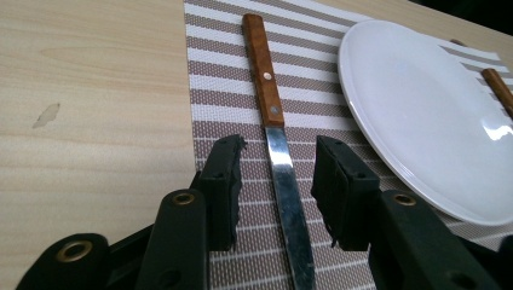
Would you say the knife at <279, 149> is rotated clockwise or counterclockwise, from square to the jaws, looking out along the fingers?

Counterclockwise.

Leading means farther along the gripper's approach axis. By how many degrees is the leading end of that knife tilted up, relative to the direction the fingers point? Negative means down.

50

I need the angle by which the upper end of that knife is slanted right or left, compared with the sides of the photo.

11° left.

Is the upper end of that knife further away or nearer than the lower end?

Further away.

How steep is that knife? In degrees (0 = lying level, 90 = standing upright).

3°.

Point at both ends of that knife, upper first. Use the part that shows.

<251, 13> and <306, 289>

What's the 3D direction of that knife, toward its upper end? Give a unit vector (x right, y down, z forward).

(-0.15, -0.91, 0.38)

